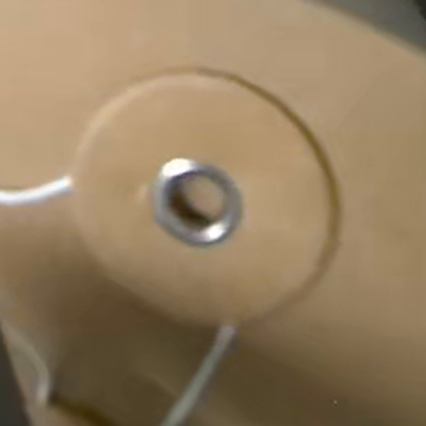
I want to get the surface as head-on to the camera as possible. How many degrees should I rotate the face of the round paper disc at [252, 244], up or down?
Turn it 34° up.
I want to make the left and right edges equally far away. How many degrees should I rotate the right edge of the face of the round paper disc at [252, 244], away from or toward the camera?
0°.
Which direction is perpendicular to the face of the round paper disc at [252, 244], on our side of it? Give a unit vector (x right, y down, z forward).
(-0.03, 0.54, -0.84)
